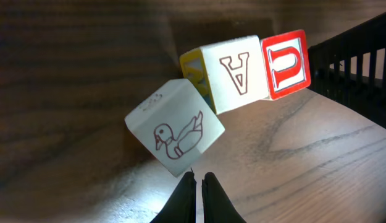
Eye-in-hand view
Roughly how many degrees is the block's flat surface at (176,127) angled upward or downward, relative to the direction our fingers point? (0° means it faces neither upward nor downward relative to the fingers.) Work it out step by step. Normal (right, down, forward): [0.29, 0.06, -0.96]
Fingers: [0.03, -0.44, 0.90]
Result: 22 degrees upward
